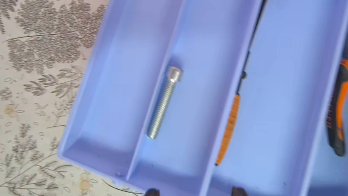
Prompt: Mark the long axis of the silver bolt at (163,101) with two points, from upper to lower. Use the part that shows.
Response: (176,67) and (149,138)

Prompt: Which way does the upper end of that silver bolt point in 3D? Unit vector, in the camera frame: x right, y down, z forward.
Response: x=0.37, y=-0.92, z=-0.14

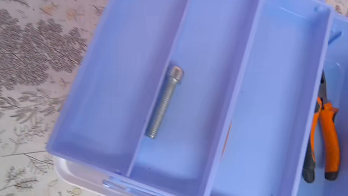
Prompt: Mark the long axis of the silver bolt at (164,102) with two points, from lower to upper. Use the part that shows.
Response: (149,137) and (178,67)

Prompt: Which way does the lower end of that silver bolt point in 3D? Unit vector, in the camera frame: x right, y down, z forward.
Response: x=-0.40, y=0.89, z=-0.22

